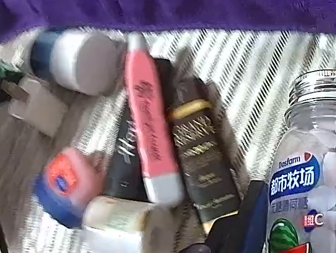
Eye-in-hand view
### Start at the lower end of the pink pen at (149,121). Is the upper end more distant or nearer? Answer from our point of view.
more distant

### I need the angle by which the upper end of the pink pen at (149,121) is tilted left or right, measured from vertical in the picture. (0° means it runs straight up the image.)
left by 11°

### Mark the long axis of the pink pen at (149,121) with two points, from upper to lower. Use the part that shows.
(136,33) and (171,207)

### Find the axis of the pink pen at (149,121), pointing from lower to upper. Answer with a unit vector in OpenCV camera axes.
(-0.22, -0.91, 0.36)

